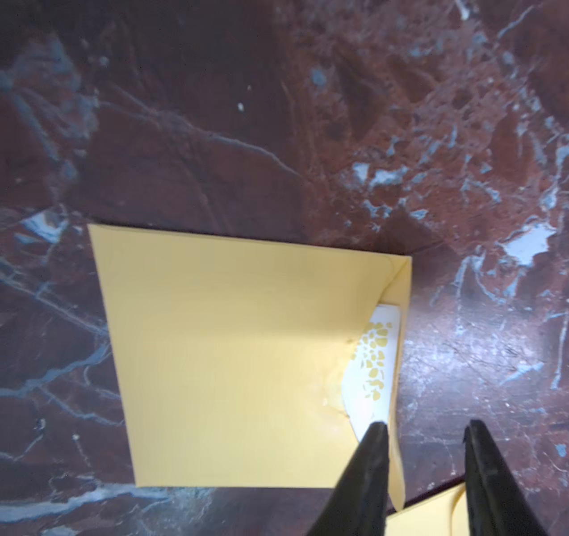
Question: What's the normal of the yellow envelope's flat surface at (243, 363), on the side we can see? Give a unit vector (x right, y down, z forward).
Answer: x=-0.31, y=0.29, z=-0.91

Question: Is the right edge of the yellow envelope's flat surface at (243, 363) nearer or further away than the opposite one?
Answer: nearer

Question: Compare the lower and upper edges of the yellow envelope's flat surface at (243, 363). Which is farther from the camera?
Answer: lower

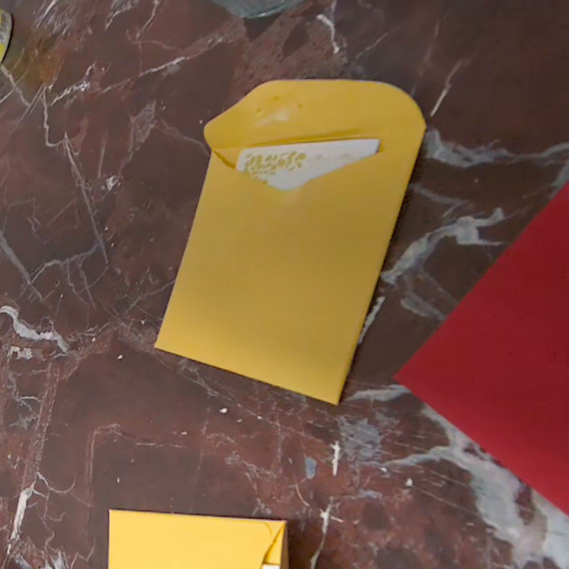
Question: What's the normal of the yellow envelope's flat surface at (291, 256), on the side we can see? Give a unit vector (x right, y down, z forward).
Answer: x=-0.56, y=-0.25, z=-0.79

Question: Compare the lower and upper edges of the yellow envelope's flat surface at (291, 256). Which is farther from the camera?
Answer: upper

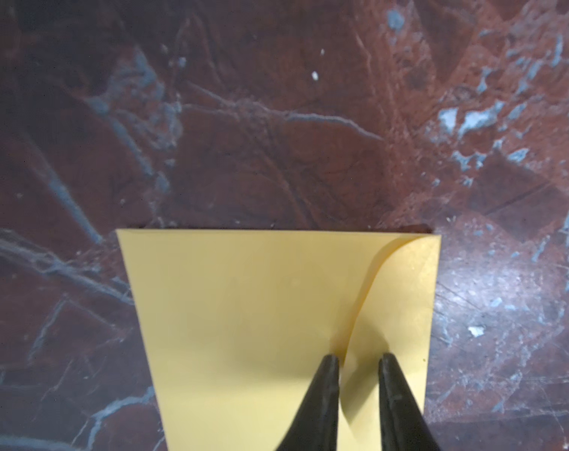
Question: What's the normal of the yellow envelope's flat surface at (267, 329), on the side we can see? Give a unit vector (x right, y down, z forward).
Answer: x=-0.28, y=0.25, z=-0.93

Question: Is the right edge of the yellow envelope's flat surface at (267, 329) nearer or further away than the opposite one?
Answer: nearer

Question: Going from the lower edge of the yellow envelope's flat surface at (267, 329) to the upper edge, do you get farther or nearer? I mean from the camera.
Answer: nearer

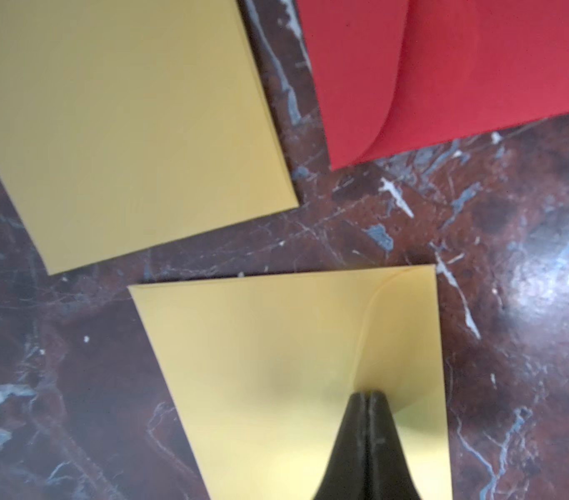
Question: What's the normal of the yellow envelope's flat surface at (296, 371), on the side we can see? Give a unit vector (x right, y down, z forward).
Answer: x=-0.46, y=0.29, z=-0.84

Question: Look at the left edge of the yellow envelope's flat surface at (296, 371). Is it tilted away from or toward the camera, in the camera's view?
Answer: away

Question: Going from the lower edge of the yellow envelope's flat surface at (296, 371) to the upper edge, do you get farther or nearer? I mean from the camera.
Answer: nearer

